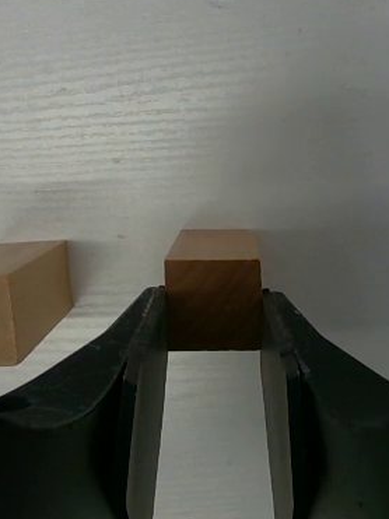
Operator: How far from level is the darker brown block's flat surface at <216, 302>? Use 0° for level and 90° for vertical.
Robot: 2°.
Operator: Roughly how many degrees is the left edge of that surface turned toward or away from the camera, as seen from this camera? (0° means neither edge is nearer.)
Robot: Away from the camera by 4°.
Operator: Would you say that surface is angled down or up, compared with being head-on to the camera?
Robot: Down.
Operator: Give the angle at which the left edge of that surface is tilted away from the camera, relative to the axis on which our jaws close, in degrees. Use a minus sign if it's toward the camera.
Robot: 3
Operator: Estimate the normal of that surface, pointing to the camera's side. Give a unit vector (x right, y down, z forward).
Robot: x=-0.10, y=0.20, z=-0.97
